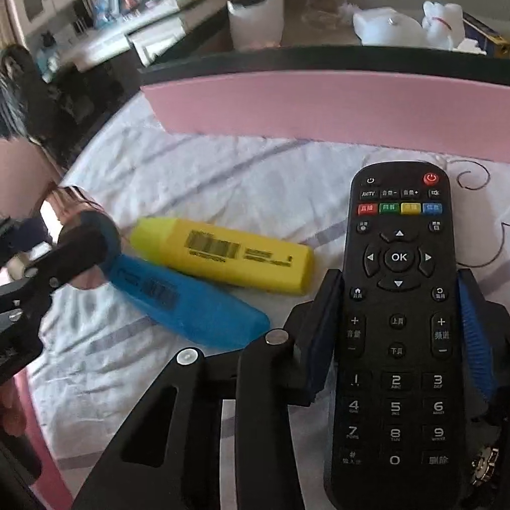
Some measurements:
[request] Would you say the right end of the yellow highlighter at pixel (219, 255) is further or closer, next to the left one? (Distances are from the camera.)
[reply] closer
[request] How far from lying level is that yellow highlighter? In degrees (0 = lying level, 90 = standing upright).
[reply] 6 deg
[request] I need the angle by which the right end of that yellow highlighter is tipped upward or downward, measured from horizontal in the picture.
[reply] 13 deg downward
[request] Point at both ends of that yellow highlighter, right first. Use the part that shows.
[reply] (311, 273) and (131, 231)
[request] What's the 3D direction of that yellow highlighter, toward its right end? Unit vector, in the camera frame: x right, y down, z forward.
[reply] (0.90, 0.16, -0.42)
